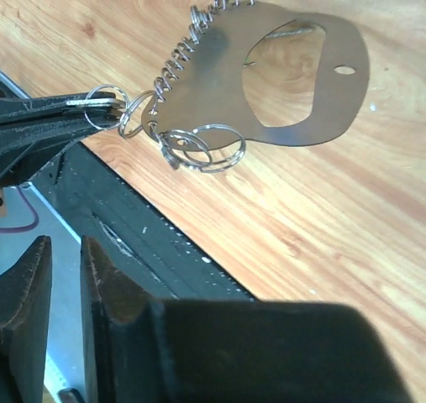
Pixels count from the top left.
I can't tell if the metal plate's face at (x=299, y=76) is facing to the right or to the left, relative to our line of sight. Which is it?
Left

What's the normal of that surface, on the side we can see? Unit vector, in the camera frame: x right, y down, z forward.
x=-0.53, y=0.32, z=-0.78

